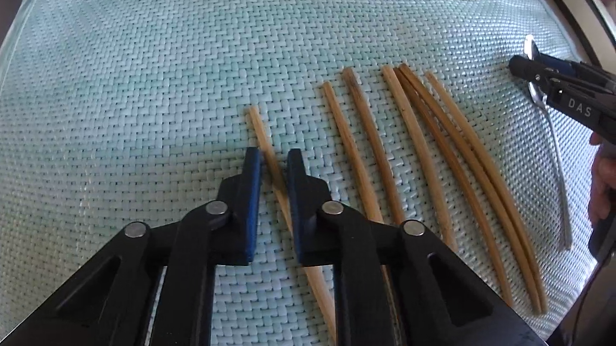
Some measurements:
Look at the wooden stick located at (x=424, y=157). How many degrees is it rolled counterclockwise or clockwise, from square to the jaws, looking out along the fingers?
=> Counterclockwise by 18°.
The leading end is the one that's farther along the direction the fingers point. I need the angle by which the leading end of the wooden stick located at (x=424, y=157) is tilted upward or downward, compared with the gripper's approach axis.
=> Upward by 45°.
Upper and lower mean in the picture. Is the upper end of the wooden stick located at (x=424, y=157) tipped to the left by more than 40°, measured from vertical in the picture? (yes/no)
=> No.
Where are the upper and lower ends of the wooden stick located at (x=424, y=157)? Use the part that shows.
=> (x=384, y=65) and (x=453, y=252)
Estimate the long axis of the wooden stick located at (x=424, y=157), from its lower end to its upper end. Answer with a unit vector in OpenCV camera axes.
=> [-0.27, -0.95, 0.16]
